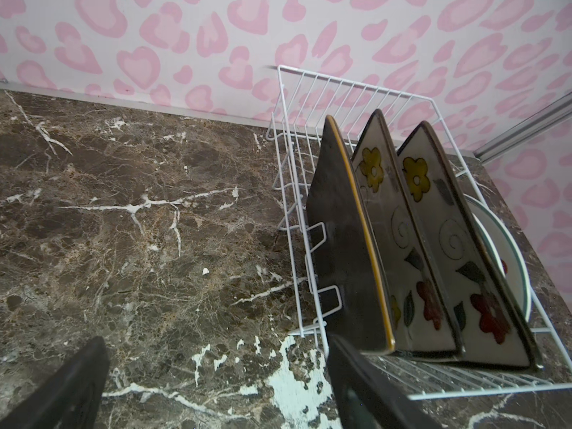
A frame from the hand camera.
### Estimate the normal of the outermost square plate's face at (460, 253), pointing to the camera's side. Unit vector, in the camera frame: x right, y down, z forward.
x=-1.00, y=0.08, z=-0.03

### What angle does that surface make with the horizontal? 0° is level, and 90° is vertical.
63°

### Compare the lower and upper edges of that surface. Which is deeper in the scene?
The lower edge

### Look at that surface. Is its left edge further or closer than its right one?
Further

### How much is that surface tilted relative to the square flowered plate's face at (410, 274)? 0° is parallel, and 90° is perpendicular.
5°

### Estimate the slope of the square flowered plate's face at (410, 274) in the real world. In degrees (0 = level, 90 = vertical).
67°

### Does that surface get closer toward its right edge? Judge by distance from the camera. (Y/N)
Y

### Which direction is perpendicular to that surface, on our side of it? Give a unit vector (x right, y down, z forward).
x=-1.00, y=0.02, z=-0.08

